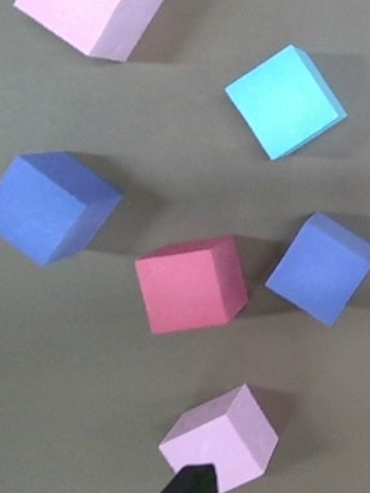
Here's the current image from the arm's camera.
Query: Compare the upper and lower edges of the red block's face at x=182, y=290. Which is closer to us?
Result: upper
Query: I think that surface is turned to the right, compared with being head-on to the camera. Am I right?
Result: nope
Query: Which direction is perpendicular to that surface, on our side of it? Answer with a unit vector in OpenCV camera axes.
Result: [-0.37, 0.18, -0.91]
